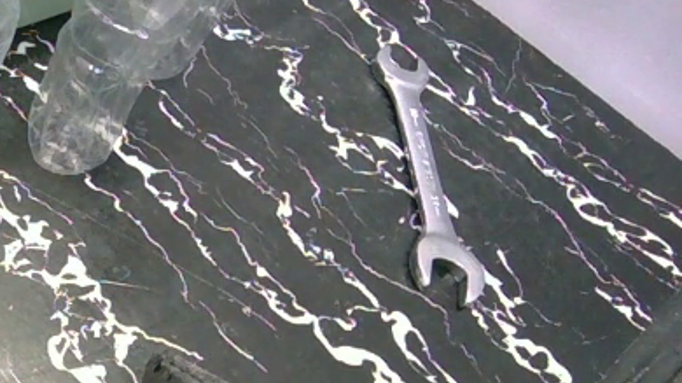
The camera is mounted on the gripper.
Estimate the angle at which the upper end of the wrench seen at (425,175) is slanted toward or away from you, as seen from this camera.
39° away from me.
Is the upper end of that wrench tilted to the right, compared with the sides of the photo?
Nope.
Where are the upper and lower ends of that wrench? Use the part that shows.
(396,42) and (453,309)
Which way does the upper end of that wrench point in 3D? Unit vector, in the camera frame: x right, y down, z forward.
x=-0.11, y=-0.78, z=0.61
